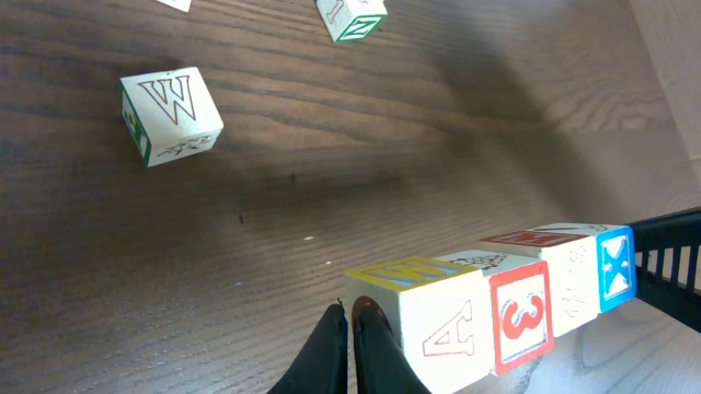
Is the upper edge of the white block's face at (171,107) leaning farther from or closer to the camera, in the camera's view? farther
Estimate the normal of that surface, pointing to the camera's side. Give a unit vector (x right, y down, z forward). x=0.53, y=-0.19, z=-0.82
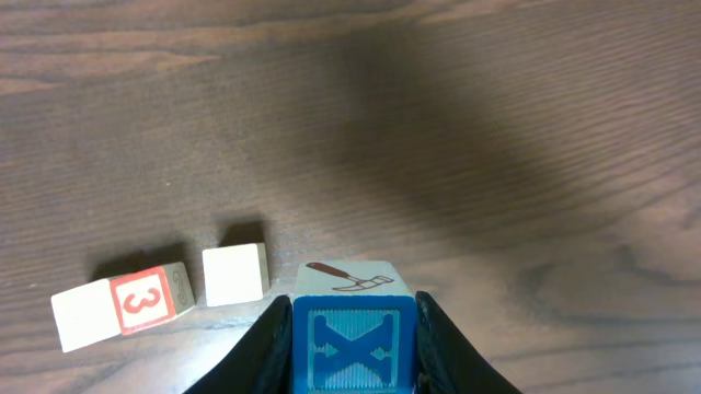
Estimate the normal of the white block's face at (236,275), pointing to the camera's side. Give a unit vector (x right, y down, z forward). x=0.07, y=-0.11, z=-0.99
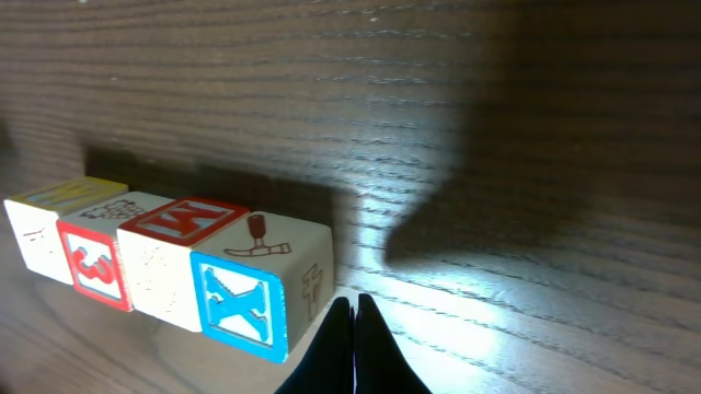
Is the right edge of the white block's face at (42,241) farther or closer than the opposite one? closer
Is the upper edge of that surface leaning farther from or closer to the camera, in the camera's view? closer
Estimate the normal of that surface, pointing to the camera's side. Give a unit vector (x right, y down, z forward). x=-0.37, y=0.29, z=-0.88
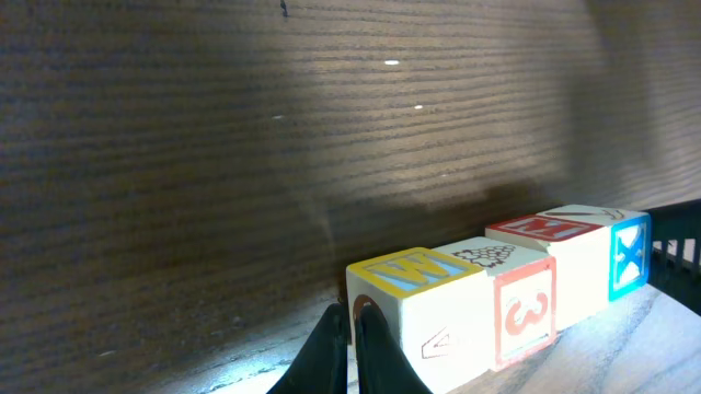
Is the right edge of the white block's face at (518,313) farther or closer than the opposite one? farther
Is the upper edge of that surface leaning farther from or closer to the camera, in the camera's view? closer
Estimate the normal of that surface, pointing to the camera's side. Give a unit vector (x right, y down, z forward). x=0.48, y=0.07, z=-0.87
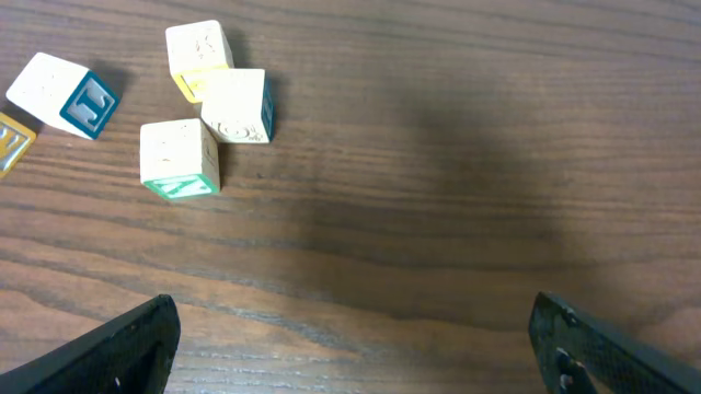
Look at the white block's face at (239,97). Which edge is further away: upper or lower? upper
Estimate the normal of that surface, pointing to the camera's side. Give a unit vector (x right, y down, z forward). x=0.03, y=-0.29, z=-0.96
